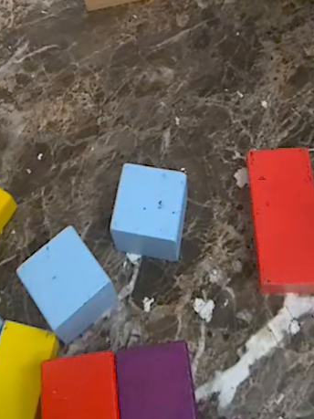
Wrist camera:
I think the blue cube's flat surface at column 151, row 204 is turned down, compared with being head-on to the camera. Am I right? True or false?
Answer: False.
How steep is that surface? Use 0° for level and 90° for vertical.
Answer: 1 deg.
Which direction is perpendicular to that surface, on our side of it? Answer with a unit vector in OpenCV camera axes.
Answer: (-0.05, -0.35, -0.94)
